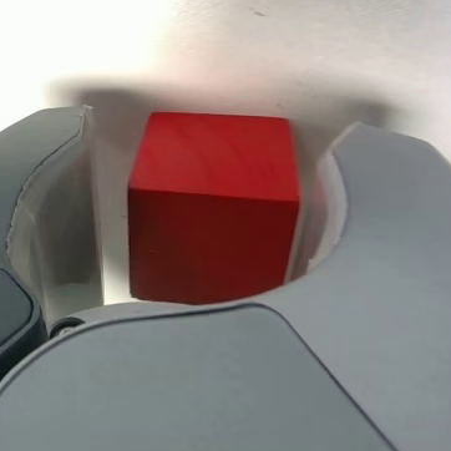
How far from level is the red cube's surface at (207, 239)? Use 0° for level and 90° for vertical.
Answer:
6 deg
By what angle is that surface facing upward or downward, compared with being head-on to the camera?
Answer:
down by 37 deg
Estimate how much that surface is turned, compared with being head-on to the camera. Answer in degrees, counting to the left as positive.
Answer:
4
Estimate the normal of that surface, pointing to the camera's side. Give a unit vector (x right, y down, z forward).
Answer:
(-0.03, 0.58, -0.82)
